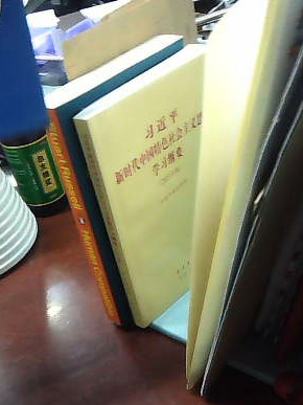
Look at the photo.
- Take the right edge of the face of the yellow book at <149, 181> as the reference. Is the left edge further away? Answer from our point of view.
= No.
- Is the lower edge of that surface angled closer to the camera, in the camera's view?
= No.
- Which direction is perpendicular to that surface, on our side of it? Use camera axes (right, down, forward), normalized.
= x=0.69, y=0.31, z=-0.65
